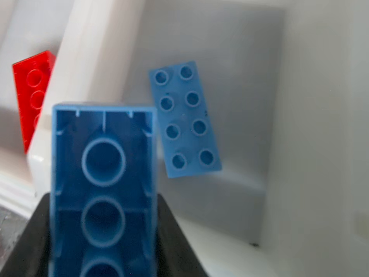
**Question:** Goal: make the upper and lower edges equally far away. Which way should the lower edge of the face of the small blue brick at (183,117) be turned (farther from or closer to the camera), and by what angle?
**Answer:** turn it 6° farther from the camera

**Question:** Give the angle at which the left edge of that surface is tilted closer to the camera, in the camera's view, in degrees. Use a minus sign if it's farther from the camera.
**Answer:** 3

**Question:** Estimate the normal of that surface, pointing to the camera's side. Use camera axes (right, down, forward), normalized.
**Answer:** x=0.06, y=-0.04, z=-1.00

